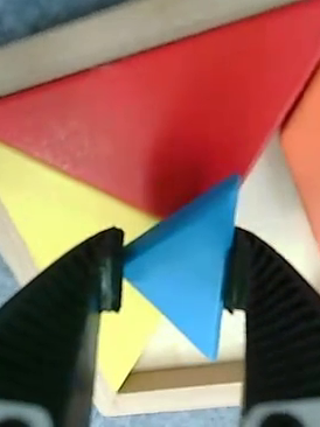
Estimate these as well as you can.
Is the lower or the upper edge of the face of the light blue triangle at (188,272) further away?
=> lower
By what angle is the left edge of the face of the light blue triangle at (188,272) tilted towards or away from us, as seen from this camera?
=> 1 deg away
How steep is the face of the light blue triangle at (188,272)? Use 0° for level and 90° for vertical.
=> 11 deg
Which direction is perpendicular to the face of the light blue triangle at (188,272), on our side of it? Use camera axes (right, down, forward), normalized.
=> (-0.07, 0.45, -0.89)
